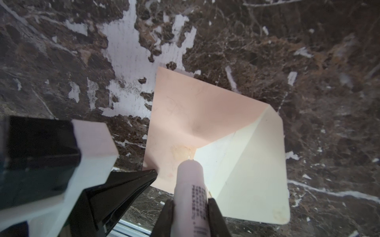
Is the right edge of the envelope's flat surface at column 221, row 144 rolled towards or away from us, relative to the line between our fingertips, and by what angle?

Towards by 9 degrees

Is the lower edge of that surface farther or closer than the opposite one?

Farther

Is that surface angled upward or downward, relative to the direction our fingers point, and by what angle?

Up by 3 degrees

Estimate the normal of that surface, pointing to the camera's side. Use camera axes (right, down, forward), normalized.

[-0.14, 0.39, -0.91]

